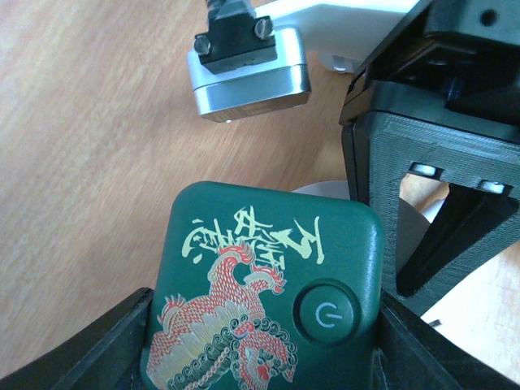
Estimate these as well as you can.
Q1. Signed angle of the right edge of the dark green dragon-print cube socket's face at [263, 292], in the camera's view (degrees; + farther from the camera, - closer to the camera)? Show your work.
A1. Normal (right, down, forward): x=-0.09, y=-0.19, z=-0.98
Result: -5

